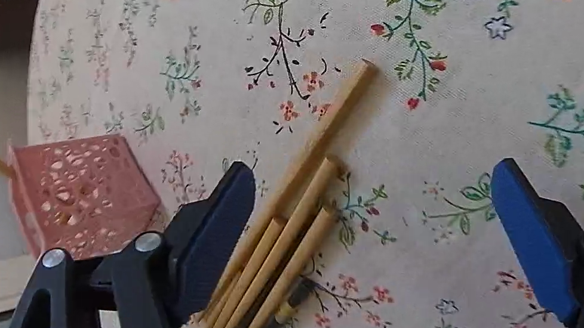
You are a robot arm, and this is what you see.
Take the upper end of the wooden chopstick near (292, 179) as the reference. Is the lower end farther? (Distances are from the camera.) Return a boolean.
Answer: true
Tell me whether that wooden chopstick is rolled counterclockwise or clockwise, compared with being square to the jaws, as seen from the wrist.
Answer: clockwise
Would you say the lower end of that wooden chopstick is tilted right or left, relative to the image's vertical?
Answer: left
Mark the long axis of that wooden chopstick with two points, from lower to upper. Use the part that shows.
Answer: (214, 294) and (372, 63)
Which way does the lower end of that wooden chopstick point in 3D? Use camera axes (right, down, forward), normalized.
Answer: (-0.47, 0.70, 0.53)
